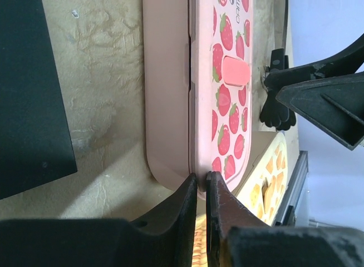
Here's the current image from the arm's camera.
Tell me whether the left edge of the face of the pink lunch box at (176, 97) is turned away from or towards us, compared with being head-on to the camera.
Away from us

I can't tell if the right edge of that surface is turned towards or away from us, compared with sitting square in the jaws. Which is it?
Towards us

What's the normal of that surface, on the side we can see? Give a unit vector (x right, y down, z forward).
x=-0.67, y=0.09, z=-0.73

